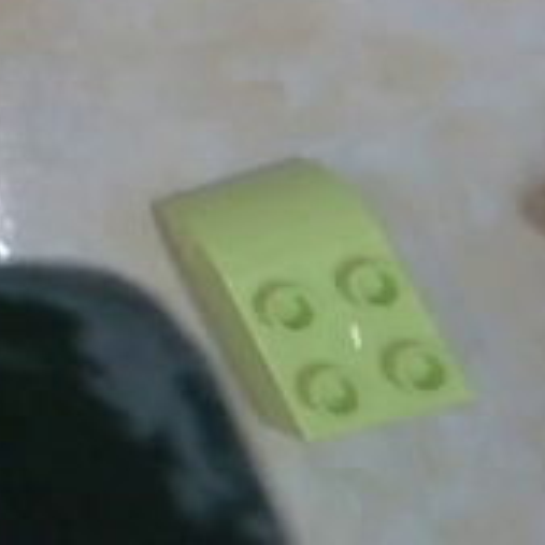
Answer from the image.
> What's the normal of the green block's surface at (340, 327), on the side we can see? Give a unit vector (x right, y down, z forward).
x=0.34, y=-0.09, z=-0.93
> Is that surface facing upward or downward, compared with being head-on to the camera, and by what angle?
up by 4 degrees
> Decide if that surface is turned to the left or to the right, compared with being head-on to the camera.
right
